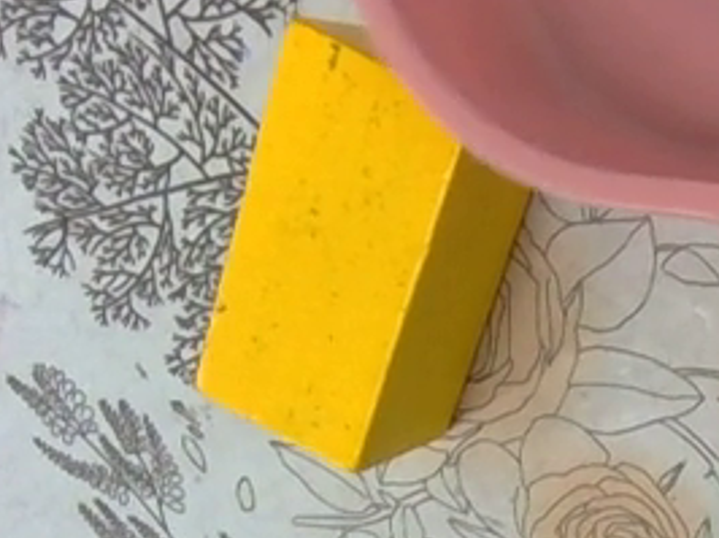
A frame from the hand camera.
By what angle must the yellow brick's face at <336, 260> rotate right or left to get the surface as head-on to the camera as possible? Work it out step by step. Normal (right, down, forward): [-0.52, 0.12, -0.85]
Result: Turn it 33° right
